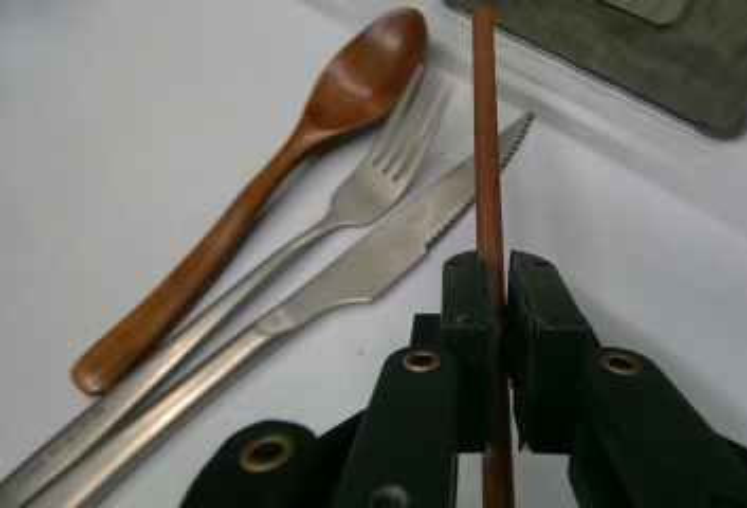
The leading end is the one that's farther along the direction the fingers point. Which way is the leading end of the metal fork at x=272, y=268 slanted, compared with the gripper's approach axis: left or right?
Right.
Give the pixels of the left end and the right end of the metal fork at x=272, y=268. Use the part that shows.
x=0, y=504 and x=463, y=102
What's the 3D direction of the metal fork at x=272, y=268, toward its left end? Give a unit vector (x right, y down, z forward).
(-0.72, 0.68, -0.13)
